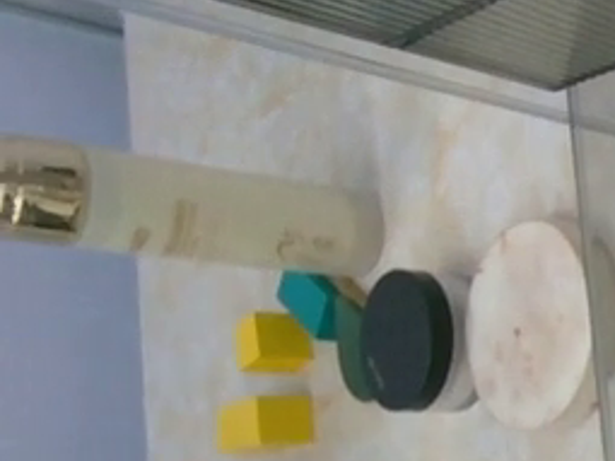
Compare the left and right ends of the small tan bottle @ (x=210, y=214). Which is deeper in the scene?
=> the right end
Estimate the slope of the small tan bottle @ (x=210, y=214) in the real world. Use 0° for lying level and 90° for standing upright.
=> 88 degrees
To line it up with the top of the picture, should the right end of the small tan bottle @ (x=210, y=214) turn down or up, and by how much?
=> turn it up by 7 degrees
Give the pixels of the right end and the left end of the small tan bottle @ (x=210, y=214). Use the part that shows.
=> (x=381, y=234) and (x=0, y=189)
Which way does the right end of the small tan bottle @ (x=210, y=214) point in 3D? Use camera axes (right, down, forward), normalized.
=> x=0.93, y=0.08, z=0.35
